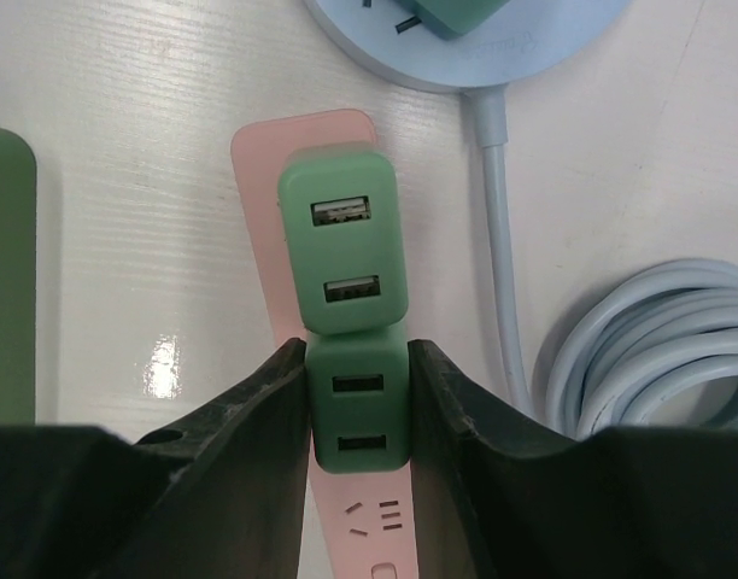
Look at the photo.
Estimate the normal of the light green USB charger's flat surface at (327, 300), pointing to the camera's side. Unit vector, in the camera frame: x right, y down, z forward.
(0.02, 0.36, -0.93)
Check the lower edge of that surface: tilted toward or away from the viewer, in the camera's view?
away
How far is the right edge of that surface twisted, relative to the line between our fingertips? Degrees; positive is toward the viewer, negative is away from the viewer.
-1
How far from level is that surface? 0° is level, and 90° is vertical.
2°
